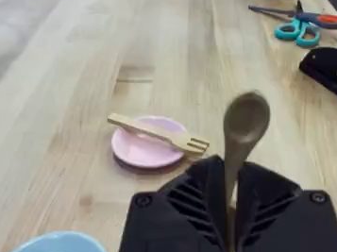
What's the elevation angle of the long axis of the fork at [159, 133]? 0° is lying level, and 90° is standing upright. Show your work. Ends: right [207, 149]; left [108, 117]
Axis, left to right (right, down, forward): [0.89, 0.28, -0.36]
Up: [0.00, -0.78, -0.63]
Result: 0 deg
